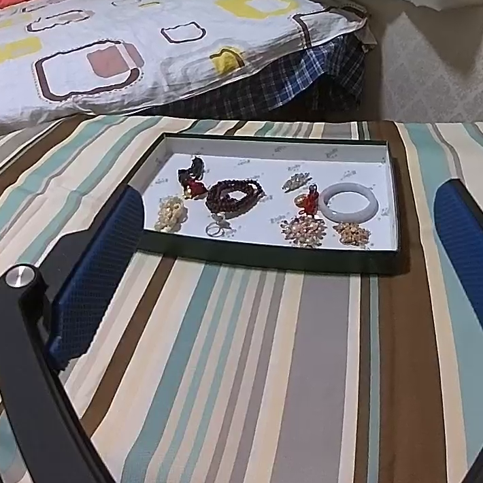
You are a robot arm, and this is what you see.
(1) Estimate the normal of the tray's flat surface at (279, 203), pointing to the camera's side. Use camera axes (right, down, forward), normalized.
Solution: [-0.11, -0.71, -0.69]
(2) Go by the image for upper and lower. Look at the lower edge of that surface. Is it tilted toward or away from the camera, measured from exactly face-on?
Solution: Toward
